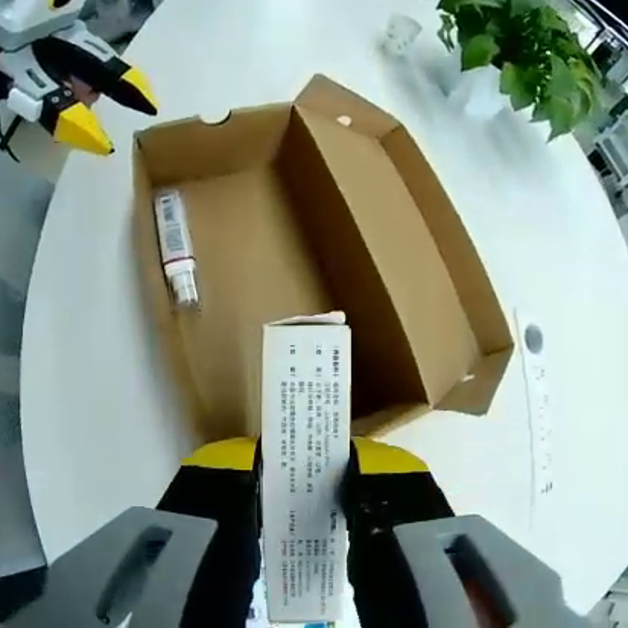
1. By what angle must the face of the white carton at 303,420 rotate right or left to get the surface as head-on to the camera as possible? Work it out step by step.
Normal (right, down, forward): [0.07, -0.17, -0.98]
Result: turn it left by 2°
